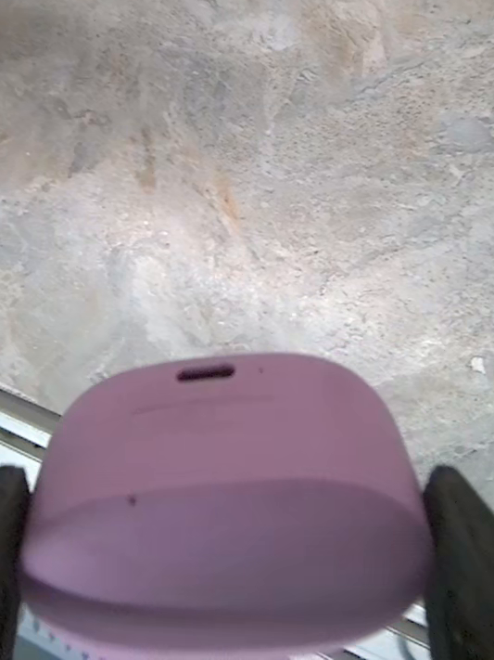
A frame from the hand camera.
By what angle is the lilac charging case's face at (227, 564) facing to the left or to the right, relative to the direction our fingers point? 0 deg.
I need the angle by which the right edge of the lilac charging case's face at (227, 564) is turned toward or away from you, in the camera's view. 0 deg.
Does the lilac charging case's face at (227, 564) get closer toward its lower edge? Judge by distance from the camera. No.
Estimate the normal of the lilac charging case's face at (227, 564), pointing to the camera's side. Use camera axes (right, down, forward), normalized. (0.03, 0.48, -0.88)
